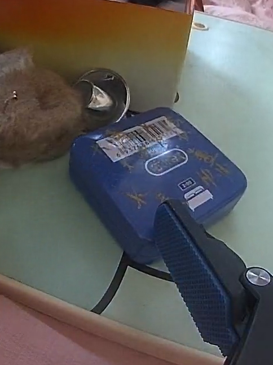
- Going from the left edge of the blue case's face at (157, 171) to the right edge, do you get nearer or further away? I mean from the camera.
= further away
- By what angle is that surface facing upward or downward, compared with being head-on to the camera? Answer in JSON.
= {"direction": "up", "degrees": 40}
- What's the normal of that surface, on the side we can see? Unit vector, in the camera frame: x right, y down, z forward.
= (0.18, -0.60, -0.78)
